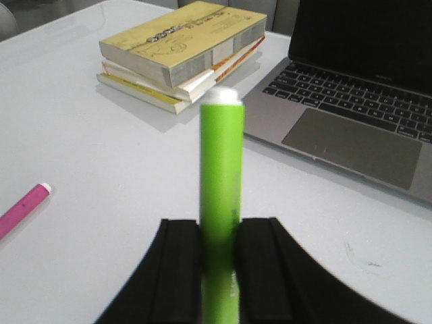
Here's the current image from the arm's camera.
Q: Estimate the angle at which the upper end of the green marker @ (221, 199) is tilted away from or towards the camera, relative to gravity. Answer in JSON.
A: {"direction": "away", "degrees": 31}
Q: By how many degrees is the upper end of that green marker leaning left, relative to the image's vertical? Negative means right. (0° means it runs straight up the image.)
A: -1
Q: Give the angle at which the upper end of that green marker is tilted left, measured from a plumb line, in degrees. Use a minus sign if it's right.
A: -3
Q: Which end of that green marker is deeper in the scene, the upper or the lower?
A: Lower.
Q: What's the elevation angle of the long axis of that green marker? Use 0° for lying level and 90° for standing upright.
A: 58 degrees.
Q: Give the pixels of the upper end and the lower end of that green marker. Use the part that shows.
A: (222, 86) and (219, 323)
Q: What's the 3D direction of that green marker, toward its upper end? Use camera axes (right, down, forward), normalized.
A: [0.01, -0.97, -0.23]
